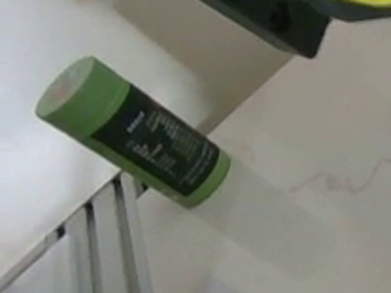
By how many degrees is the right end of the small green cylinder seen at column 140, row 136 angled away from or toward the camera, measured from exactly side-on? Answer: 21 deg away
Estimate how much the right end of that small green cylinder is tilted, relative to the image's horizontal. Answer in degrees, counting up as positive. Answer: -35
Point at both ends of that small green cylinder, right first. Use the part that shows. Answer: column 216, row 189 and column 57, row 78
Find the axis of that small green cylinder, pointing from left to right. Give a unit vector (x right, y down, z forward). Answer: (0.71, 0.58, 0.41)
